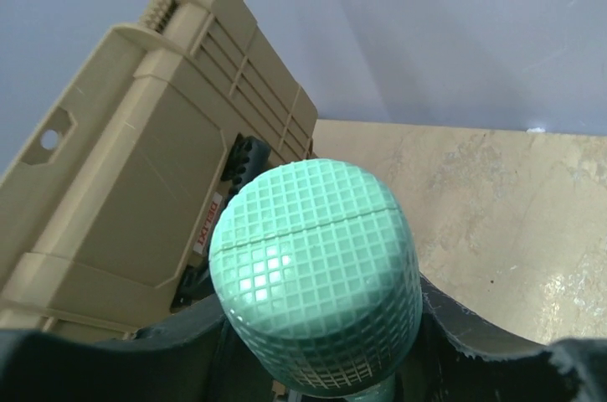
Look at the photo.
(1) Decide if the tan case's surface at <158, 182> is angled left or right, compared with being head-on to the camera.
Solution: Right
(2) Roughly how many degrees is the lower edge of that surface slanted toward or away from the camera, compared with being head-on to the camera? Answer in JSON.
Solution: {"direction": "toward", "degrees": 4}
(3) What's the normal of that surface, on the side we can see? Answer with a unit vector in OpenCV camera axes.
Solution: x=0.84, y=-0.03, z=-0.55
